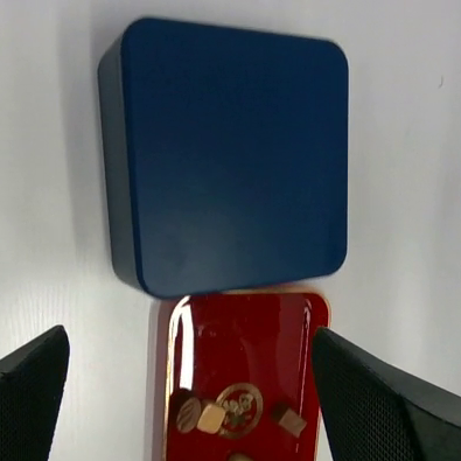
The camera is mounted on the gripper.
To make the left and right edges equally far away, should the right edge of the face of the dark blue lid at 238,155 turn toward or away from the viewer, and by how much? turn it 30 degrees toward the viewer
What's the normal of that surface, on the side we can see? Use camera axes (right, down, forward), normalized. (0.49, 0.04, -0.87)
